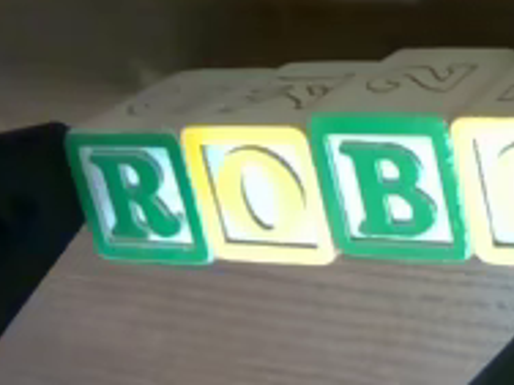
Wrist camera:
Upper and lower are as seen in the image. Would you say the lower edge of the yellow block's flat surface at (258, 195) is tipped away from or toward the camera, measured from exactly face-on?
Away from the camera
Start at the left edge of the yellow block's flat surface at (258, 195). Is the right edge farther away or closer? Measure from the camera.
Closer
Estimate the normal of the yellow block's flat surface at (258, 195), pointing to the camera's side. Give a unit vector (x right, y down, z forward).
x=-0.62, y=0.48, z=-0.63
